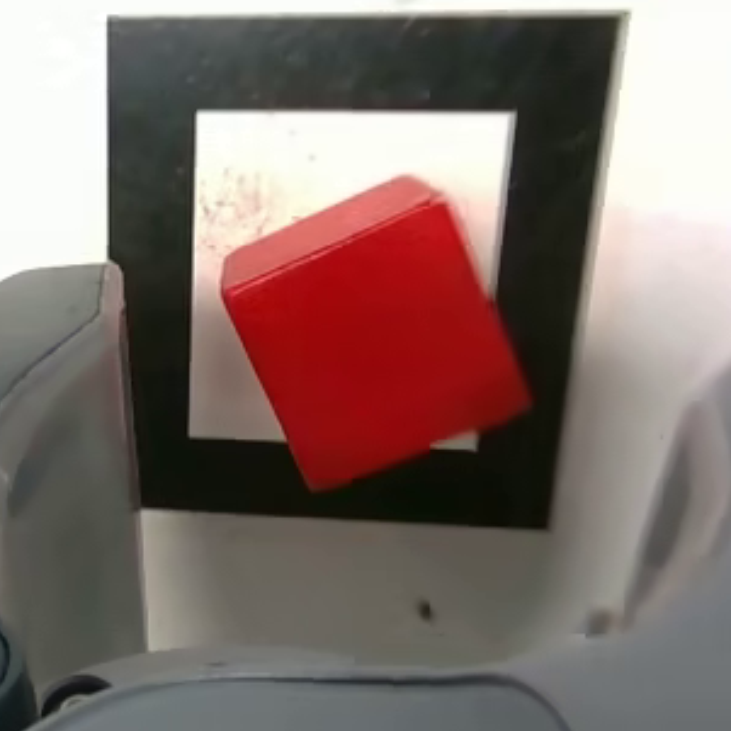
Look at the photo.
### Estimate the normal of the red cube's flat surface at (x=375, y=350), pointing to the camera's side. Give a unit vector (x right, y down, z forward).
[0.15, 0.34, -0.93]

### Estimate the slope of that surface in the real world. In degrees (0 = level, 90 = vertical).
3°

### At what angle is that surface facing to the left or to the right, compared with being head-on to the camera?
right by 10°

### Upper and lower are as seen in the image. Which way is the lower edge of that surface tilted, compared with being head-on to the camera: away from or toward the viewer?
away

